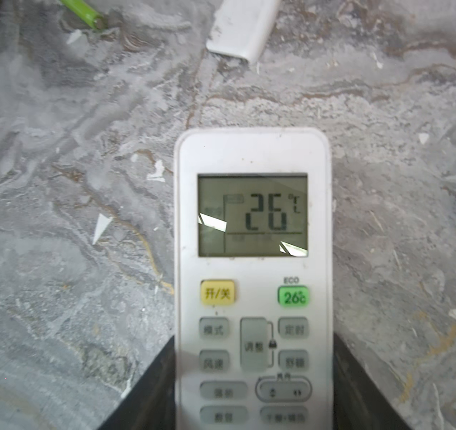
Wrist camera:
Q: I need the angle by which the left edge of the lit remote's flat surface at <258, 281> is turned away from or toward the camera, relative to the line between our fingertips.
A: Away by 2°
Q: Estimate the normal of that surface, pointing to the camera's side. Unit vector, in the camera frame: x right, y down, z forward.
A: x=-0.12, y=0.00, z=-0.99
